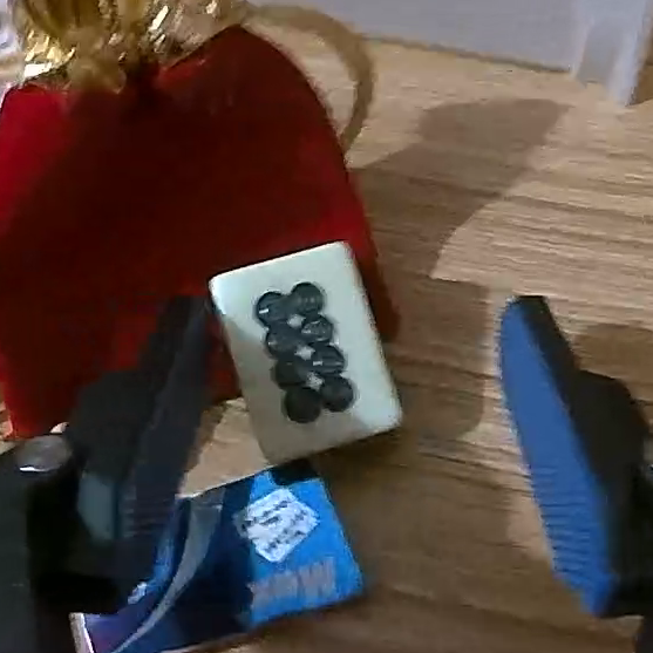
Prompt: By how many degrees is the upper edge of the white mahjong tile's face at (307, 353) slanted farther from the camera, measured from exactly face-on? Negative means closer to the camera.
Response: -4

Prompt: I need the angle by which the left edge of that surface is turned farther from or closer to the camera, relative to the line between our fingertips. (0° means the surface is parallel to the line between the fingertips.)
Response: 5° closer

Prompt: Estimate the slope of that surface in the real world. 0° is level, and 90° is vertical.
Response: 31°

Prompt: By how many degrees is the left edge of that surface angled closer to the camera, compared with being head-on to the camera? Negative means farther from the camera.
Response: 2

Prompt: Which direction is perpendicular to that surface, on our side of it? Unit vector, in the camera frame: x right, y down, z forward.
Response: [0.05, 0.03, -1.00]

